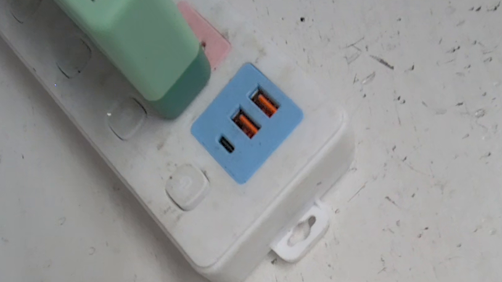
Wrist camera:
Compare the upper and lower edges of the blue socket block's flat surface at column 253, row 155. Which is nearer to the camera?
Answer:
Lower
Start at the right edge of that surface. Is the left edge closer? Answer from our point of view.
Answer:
Nope
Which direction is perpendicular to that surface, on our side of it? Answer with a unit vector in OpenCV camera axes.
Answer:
x=-0.31, y=-0.46, z=-0.83
